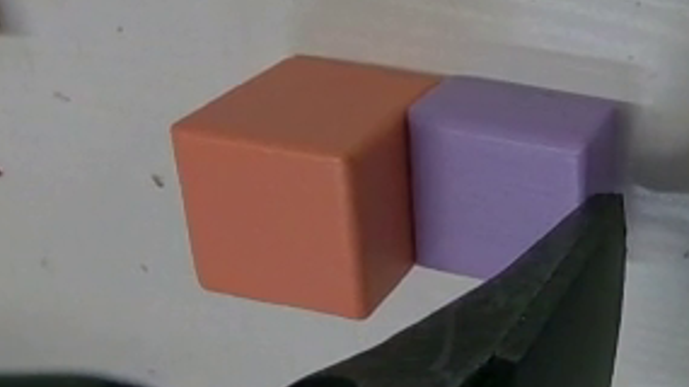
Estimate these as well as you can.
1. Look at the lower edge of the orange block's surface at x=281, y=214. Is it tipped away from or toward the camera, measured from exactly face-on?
Away from the camera.
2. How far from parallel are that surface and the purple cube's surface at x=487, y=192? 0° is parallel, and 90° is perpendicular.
1°.
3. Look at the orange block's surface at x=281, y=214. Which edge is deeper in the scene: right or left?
The left edge.
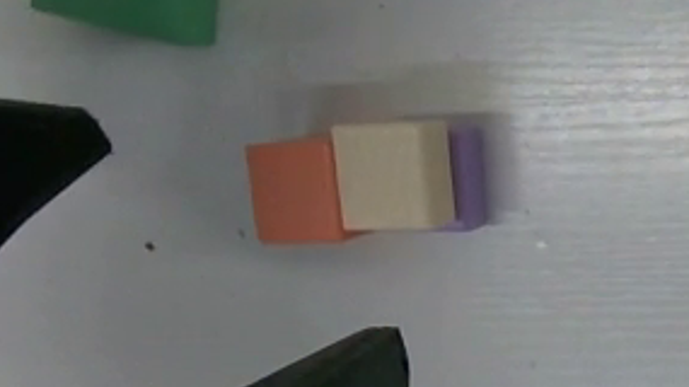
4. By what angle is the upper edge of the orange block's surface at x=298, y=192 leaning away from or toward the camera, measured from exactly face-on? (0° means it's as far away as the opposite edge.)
10° toward the camera.
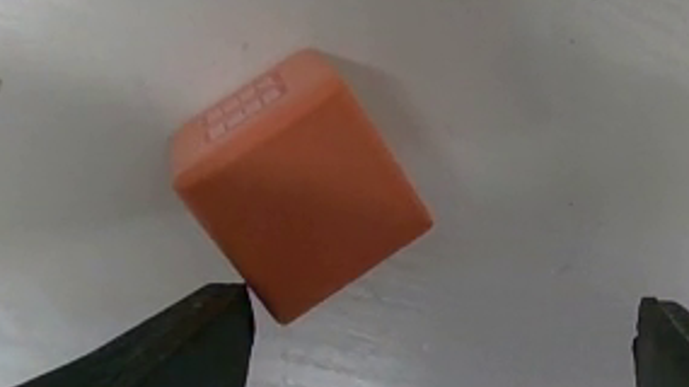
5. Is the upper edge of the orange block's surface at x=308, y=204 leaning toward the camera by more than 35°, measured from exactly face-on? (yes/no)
No.
